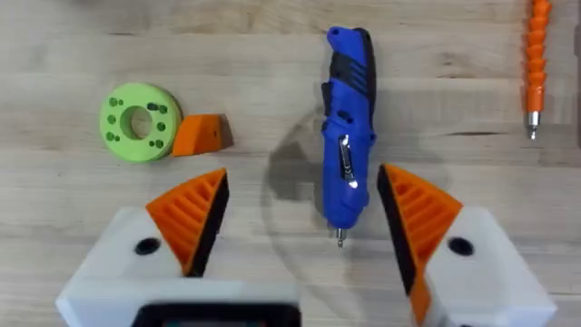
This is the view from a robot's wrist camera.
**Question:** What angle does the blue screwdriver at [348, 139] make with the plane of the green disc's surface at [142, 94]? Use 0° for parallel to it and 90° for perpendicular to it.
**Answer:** 3 degrees

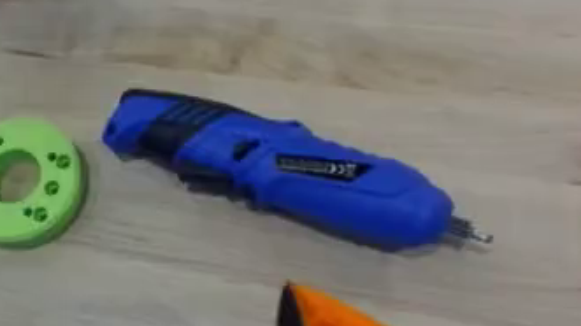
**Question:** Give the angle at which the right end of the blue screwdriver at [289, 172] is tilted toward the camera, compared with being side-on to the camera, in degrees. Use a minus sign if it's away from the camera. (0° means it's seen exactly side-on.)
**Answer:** 8

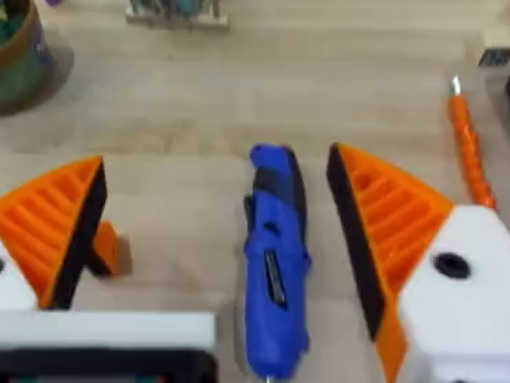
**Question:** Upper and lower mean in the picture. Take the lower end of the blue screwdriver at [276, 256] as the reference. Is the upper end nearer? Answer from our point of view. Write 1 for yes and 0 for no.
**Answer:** 0

